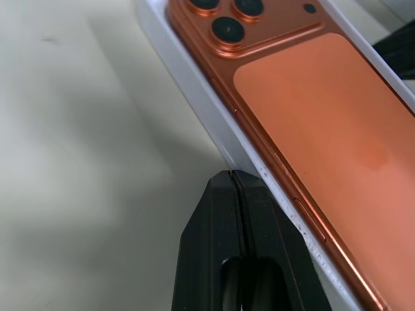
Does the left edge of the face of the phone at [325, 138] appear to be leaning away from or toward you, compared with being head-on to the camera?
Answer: Toward.
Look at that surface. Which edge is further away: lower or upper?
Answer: Upper.
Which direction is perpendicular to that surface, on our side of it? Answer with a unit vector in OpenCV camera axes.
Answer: [0.22, -0.33, -0.92]
